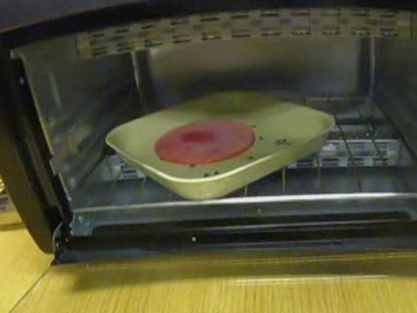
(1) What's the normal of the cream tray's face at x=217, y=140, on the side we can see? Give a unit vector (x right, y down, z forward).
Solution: x=-0.14, y=-0.80, z=-0.58
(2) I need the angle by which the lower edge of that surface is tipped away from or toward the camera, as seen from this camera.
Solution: toward by 56 degrees
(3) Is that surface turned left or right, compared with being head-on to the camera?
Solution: left
